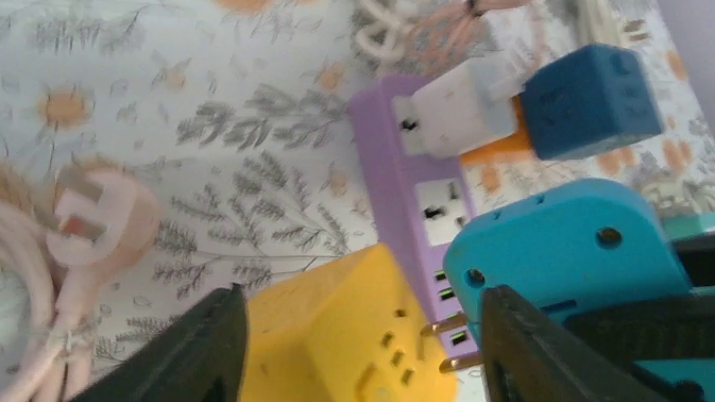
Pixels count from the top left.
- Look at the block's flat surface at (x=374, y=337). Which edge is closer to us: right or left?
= left
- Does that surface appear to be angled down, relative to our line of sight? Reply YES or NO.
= NO
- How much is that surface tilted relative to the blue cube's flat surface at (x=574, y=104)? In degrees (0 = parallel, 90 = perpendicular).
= 68°
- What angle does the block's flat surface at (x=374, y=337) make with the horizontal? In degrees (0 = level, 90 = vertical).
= 22°
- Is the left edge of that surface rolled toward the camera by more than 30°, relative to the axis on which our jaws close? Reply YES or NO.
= YES
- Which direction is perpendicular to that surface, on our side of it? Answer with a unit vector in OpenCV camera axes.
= x=0.77, y=-0.36, z=-0.52
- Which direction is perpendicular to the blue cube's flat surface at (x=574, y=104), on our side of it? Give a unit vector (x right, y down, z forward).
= x=-0.83, y=0.08, z=-0.56
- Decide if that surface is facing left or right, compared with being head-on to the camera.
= left
